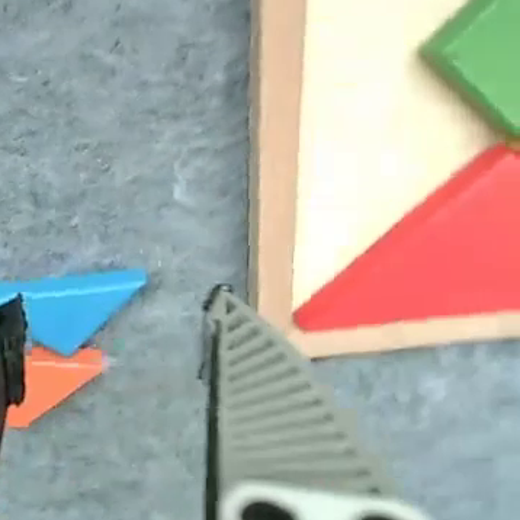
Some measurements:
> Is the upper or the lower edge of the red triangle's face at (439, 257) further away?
the lower edge
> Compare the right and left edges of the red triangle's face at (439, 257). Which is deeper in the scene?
the right edge
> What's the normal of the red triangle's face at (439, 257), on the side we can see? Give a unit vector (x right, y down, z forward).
[0.25, 0.51, -0.82]
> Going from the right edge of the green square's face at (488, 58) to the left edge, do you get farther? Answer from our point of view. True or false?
false
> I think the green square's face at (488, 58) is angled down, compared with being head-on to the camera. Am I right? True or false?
true
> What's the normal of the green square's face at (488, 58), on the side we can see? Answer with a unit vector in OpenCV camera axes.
[0.26, 0.48, -0.84]
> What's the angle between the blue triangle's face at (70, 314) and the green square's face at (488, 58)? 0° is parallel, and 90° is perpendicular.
3 degrees
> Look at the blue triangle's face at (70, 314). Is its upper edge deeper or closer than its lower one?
closer
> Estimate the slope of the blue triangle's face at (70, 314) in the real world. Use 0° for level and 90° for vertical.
2 degrees
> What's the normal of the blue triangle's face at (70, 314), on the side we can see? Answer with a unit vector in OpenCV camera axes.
[0.26, 0.53, -0.81]
